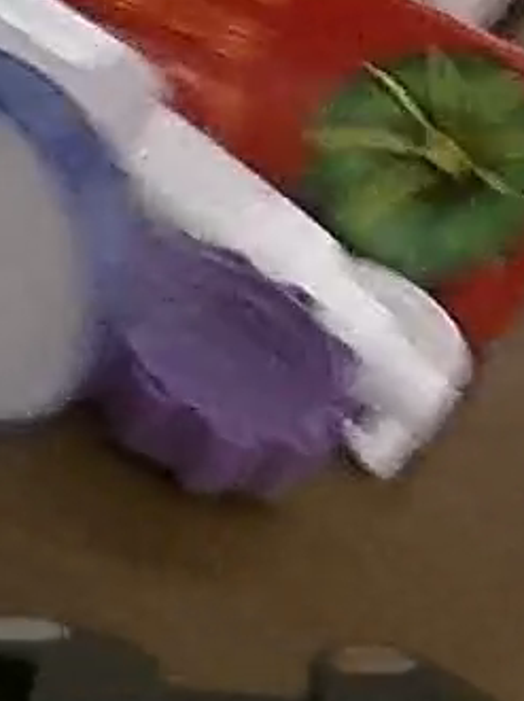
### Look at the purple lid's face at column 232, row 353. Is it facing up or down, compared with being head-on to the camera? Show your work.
Normal (right, down, forward): x=0.45, y=-0.68, z=-0.58
Result: Up.

